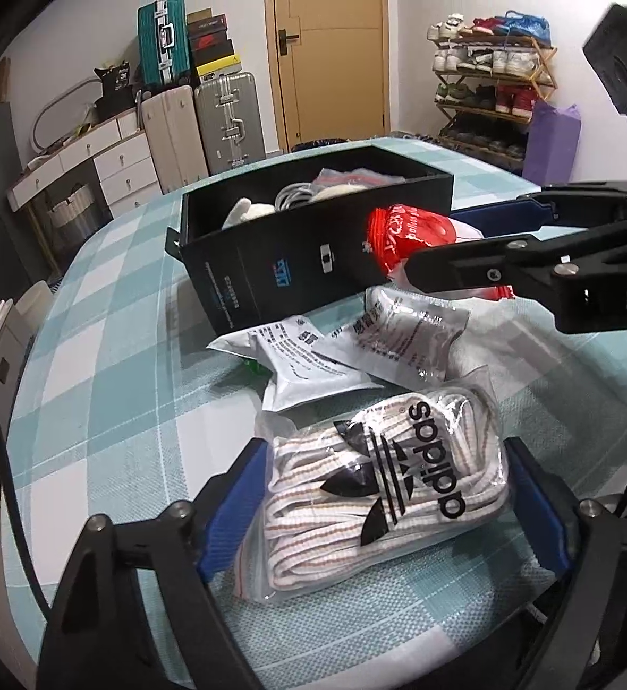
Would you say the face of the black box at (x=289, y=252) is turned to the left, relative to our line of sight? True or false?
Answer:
false
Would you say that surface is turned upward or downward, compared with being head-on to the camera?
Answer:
down
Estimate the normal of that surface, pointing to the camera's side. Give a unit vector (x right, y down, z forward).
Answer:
(0.37, 0.62, -0.70)
